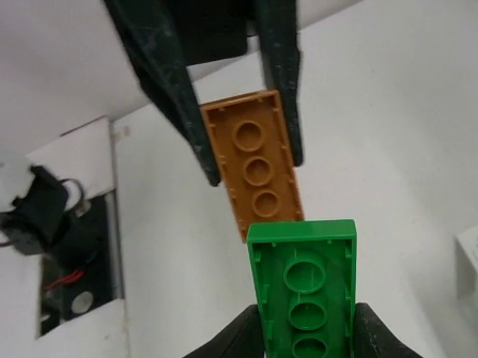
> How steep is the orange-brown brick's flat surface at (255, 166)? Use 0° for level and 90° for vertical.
64°
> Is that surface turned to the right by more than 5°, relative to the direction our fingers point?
yes
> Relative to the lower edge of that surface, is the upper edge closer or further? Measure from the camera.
closer
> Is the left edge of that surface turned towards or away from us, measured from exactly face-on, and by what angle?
towards by 6°
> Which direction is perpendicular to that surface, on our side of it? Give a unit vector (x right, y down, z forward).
x=0.07, y=0.28, z=-0.96
